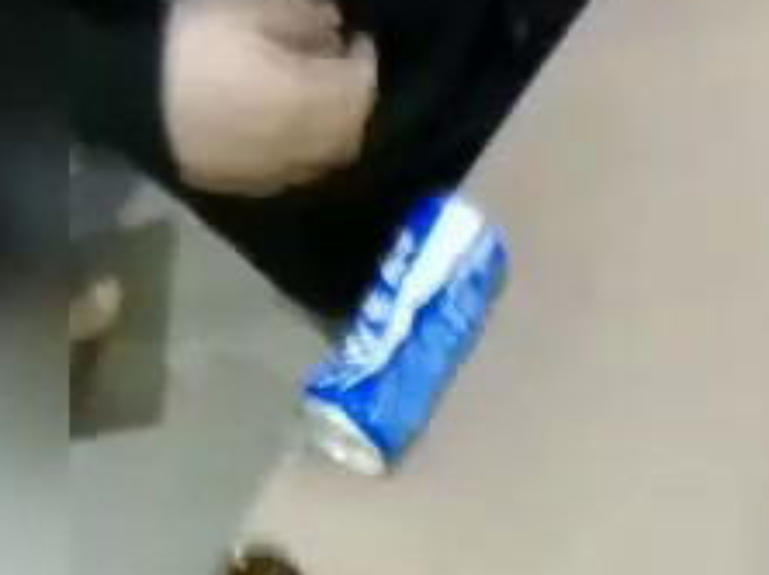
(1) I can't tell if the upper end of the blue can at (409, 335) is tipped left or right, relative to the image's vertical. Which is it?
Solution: Right.
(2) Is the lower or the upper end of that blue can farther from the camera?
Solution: Upper.
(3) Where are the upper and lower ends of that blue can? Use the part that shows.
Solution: (482, 209) and (339, 462)
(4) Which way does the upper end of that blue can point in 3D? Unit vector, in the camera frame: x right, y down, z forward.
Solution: (0.46, -0.80, 0.39)
